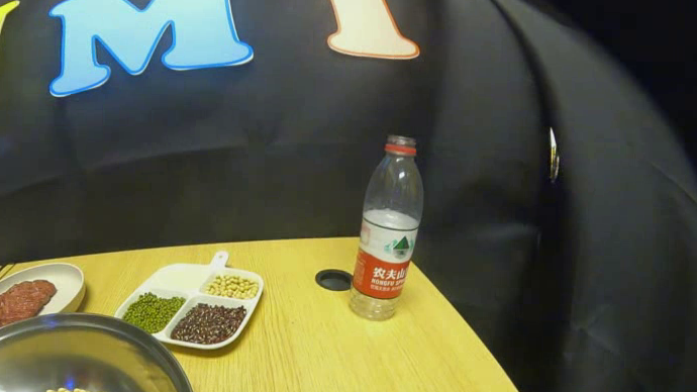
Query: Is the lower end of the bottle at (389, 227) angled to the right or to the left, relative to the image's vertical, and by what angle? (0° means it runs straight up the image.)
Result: 11 deg left
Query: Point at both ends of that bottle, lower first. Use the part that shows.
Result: (366, 318) and (401, 136)
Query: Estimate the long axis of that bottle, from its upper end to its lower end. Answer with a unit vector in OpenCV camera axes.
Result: x=-0.14, y=0.99, z=0.06
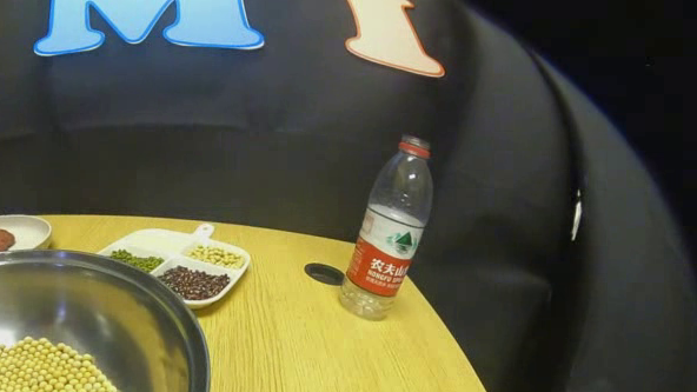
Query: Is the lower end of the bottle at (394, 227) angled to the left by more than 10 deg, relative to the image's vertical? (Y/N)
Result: Y
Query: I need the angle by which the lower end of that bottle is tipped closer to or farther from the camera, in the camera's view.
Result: 3 deg farther
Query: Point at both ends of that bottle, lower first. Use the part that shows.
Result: (358, 315) and (417, 138)
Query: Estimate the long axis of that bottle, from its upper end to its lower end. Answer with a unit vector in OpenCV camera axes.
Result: x=-0.29, y=0.96, z=0.01
